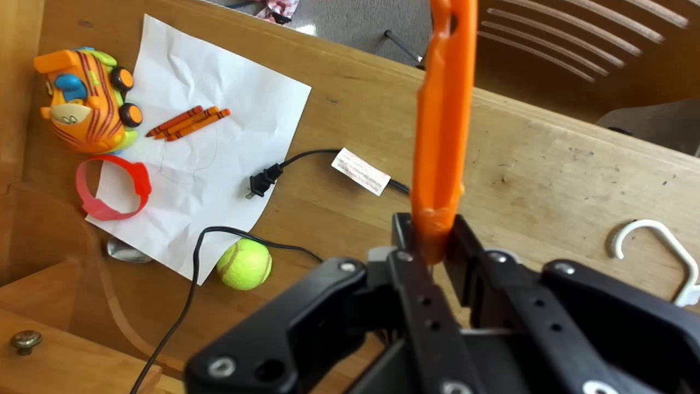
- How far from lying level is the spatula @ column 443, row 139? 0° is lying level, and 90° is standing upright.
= 14°
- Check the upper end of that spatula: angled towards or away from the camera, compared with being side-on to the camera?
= towards
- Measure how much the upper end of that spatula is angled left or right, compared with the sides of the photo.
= right by 6°
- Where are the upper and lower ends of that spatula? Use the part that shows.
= column 458, row 0 and column 428, row 265
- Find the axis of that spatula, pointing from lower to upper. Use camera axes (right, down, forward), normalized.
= x=0.01, y=-0.91, z=-0.41
